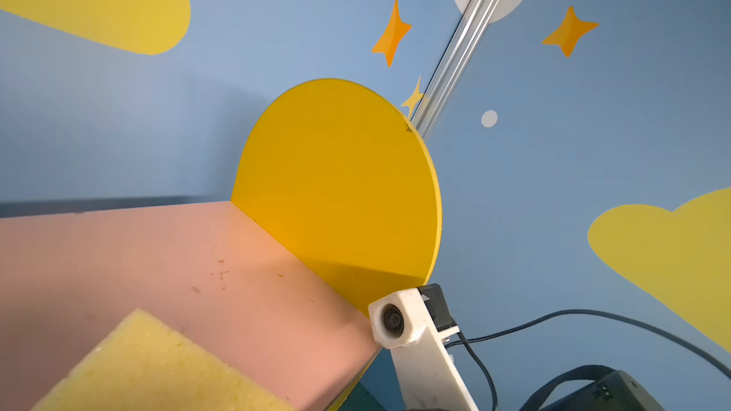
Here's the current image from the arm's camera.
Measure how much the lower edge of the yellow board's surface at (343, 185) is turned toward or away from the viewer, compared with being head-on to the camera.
1° away
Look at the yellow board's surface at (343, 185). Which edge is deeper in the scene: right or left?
left
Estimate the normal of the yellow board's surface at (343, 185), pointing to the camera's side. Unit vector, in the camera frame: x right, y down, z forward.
(-0.40, 0.05, -0.91)
